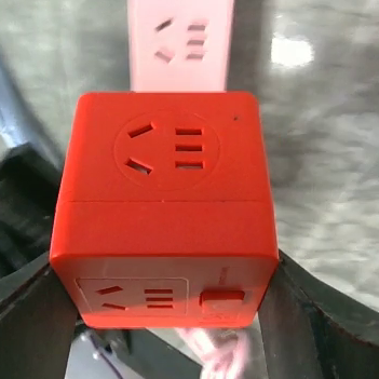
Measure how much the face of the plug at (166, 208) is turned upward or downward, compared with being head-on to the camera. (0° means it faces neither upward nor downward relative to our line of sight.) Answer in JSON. {"direction": "up", "degrees": 28}
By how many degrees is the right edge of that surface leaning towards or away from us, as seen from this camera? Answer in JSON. {"direction": "towards", "degrees": 2}
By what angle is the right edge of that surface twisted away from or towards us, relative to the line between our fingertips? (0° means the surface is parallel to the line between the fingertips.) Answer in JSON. {"direction": "none", "degrees": 0}
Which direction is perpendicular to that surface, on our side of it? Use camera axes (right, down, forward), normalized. x=0.01, y=-0.51, z=-0.86
